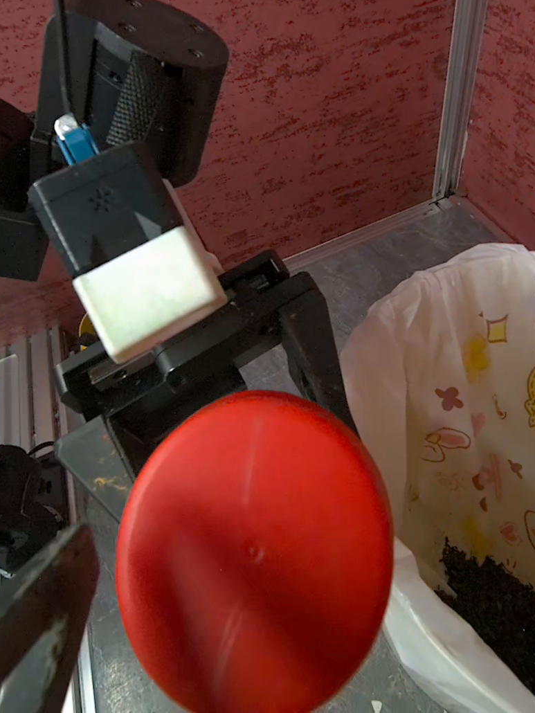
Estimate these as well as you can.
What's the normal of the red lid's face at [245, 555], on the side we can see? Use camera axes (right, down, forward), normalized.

x=-0.08, y=-0.10, z=-0.99

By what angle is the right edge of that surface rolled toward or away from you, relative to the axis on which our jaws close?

2 deg away

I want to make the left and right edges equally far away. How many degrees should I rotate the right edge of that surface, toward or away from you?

turn it 7 deg away from me

